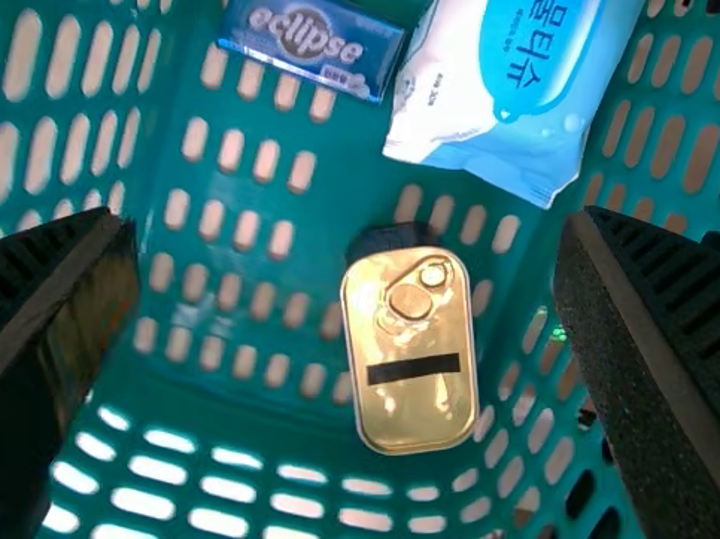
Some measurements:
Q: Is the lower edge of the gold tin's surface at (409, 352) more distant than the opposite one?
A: Yes
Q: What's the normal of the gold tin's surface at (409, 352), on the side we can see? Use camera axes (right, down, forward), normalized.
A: x=0.02, y=0.36, z=-0.93
